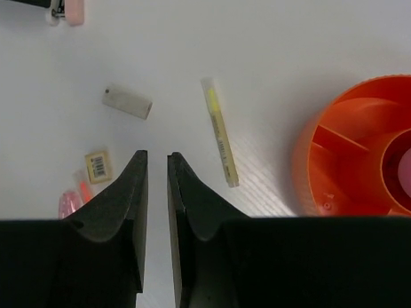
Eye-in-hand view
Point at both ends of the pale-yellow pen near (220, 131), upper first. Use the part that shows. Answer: (206, 78) and (234, 187)
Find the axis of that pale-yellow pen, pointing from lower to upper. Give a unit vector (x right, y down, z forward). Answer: x=-0.22, y=-0.97, z=0.12
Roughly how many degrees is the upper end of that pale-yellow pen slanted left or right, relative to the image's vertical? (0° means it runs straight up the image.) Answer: 14 degrees left
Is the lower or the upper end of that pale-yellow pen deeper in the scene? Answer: upper
